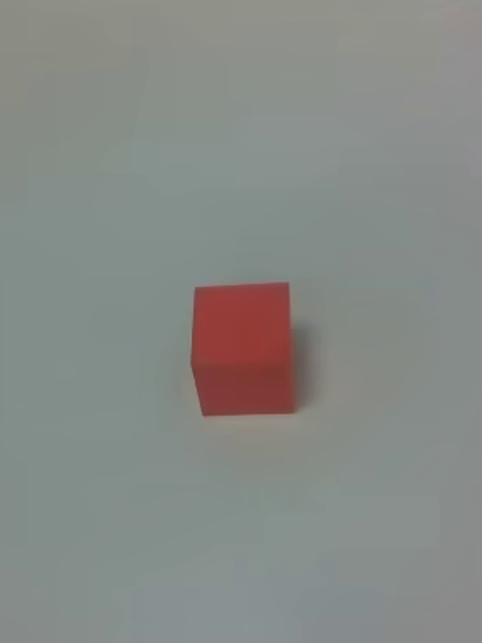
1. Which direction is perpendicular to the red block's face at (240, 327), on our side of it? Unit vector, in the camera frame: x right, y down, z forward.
x=-0.07, y=-0.62, z=-0.78
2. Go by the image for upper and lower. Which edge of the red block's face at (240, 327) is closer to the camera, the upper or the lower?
Lower.
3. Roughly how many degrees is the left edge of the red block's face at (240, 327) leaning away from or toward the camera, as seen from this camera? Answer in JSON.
{"direction": "away", "degrees": 5}
